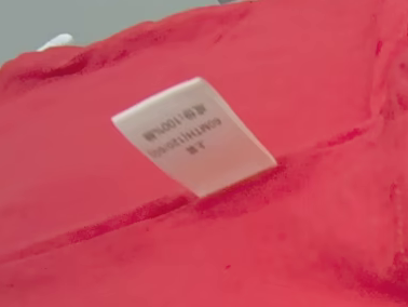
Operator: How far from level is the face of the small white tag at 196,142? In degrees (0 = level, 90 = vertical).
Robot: 80 degrees.
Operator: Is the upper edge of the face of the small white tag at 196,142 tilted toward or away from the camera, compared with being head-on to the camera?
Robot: Toward.
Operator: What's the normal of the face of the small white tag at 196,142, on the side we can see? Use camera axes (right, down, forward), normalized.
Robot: [0.13, 0.68, -0.73]
